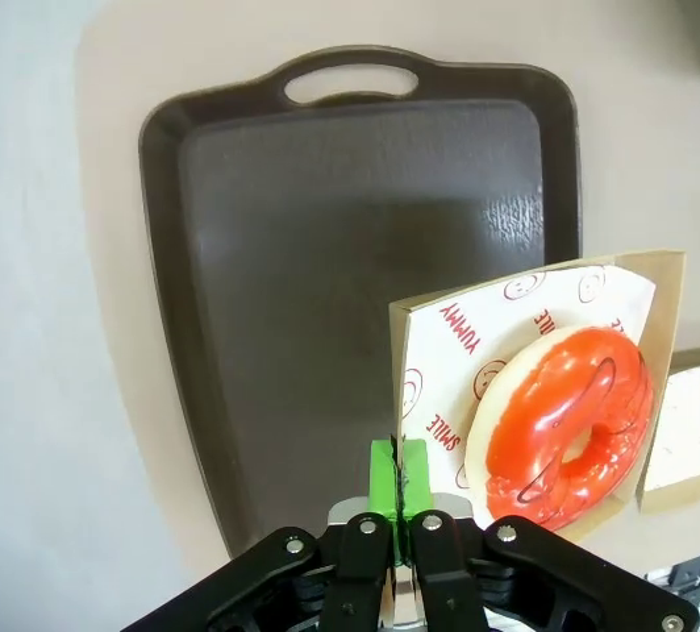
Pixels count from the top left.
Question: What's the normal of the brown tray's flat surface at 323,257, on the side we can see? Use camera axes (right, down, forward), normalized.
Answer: (-0.05, 0.27, -0.96)

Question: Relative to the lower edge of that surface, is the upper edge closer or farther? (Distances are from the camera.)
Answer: closer

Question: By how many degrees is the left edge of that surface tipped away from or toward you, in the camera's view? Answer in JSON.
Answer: {"direction": "away", "degrees": 6}

